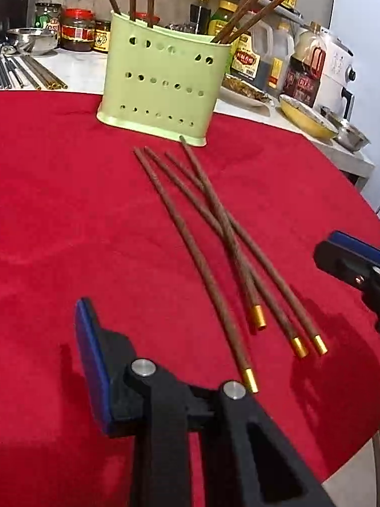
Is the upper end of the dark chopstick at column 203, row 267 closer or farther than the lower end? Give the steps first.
Ends: upper column 134, row 148; lower column 253, row 393
Axis, lower to upper (right, down, forward): [-0.40, -0.75, 0.52]
Result: farther
